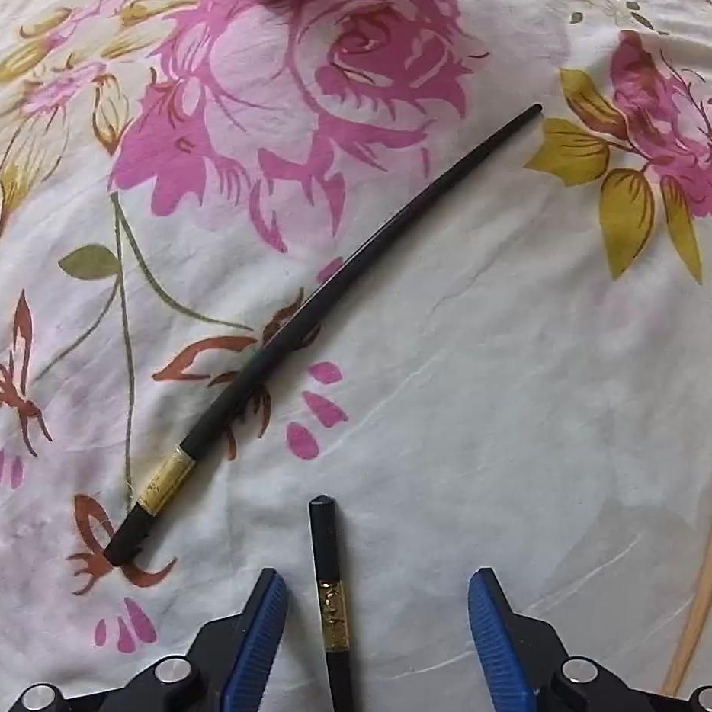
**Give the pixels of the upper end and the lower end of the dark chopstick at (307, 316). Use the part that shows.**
(540, 106) and (109, 562)

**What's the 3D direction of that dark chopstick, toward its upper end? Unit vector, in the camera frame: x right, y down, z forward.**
(0.67, -0.73, 0.14)

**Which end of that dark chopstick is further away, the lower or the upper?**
the upper end

